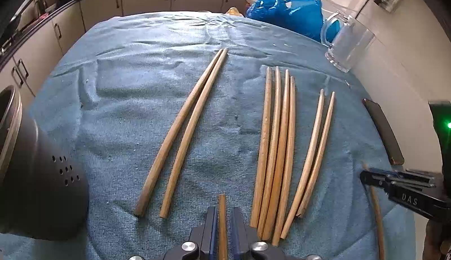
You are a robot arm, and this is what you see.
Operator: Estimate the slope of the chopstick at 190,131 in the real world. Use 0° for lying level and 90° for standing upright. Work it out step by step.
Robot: Ends: lower 161,217; upper 226,48
Axis, upper to lower (right, down, forward): [-0.19, 0.78, -0.60]
Up: [0.21, -0.56, -0.80]
Result: 0°
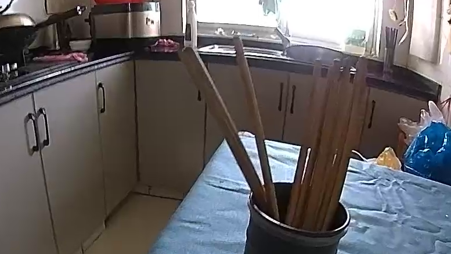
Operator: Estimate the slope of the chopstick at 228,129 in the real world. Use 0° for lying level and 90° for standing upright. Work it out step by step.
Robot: Ends: lower 267,213; upper 184,47
Axis, upper to lower (right, down, forward): [0.43, 0.86, 0.28]
Up: [0.09, -0.95, -0.29]
Result: 60°
